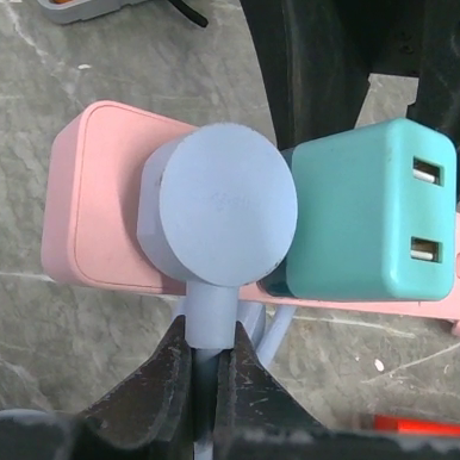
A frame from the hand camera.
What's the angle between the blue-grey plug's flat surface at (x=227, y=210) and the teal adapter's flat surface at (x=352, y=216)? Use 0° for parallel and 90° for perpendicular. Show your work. Normal (right, down, forward): [0.35, -0.06, -0.93]
Other normal: [-0.71, -0.18, -0.68]
Result: 67°
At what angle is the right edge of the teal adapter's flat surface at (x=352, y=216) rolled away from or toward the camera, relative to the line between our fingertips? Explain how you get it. Normal (right, down, forward): [-0.71, -0.18, -0.68]
Line between the fingertips: [1.00, 0.01, -0.01]
Result: 45° toward
